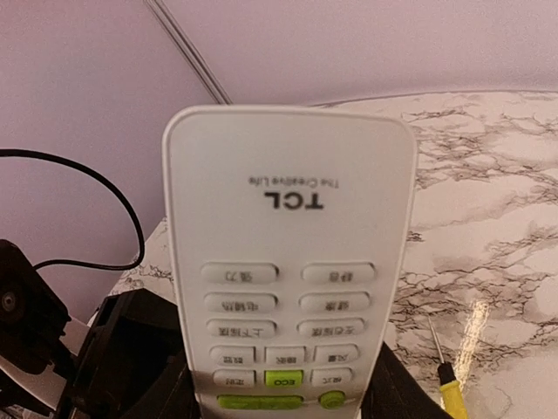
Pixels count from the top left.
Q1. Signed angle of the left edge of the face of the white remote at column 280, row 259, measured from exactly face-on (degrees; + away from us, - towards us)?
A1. -2

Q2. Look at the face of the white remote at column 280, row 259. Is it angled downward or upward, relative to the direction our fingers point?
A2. Upward.

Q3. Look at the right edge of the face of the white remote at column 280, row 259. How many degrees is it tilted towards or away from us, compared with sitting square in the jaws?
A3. Away from us by 1°.

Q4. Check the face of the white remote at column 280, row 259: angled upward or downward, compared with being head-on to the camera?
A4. Downward.

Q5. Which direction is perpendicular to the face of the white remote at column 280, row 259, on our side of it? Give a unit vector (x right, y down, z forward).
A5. (0.03, 0.26, -0.97)

